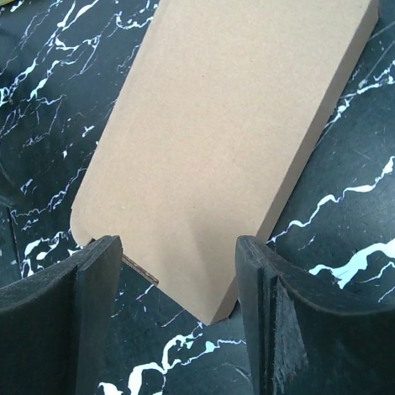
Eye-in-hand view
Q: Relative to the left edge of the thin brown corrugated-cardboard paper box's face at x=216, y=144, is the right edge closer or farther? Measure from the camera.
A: closer
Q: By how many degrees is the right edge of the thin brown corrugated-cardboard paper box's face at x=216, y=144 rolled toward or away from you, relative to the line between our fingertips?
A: toward by 31°
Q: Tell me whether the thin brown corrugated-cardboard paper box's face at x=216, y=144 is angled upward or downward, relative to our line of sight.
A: up
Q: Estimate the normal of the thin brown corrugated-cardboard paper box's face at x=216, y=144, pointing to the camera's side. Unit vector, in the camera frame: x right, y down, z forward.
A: x=-0.48, y=-0.15, z=-0.86
